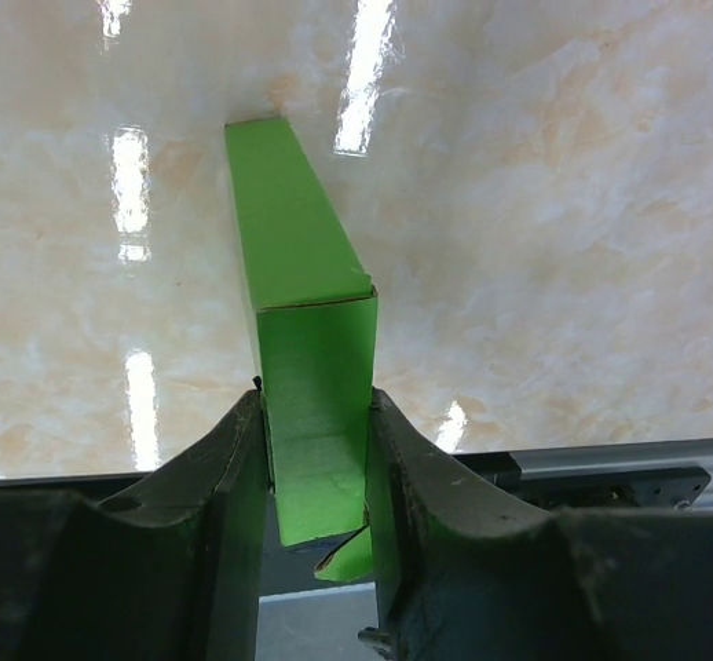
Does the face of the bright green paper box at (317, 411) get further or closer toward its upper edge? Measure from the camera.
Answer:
closer
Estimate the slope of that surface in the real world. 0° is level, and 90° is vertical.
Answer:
2°
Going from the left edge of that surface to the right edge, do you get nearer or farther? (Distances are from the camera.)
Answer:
farther
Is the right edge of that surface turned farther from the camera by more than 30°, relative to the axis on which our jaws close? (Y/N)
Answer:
N
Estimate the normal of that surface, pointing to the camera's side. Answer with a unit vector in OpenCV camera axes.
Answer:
x=0.29, y=0.59, z=-0.75
